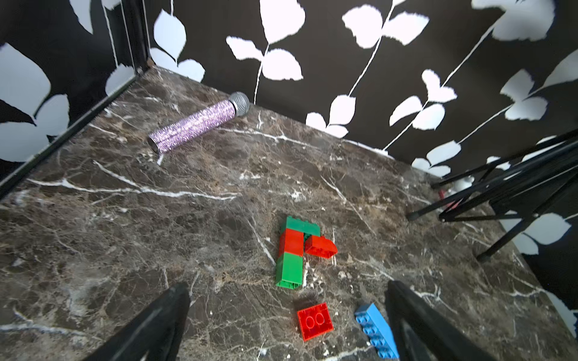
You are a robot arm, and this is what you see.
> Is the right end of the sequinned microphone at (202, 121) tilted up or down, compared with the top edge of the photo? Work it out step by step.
Ends: right (248, 98); left (151, 147)
Result: up
